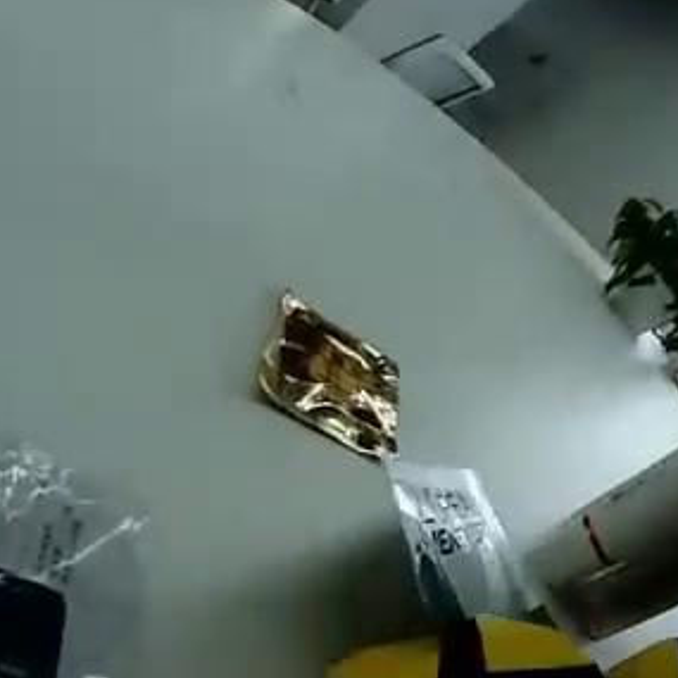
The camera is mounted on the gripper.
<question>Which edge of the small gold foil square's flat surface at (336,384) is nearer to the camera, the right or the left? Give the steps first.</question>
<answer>Normal (right, down, forward): (0.59, -0.61, -0.53)
Result: the left edge</answer>
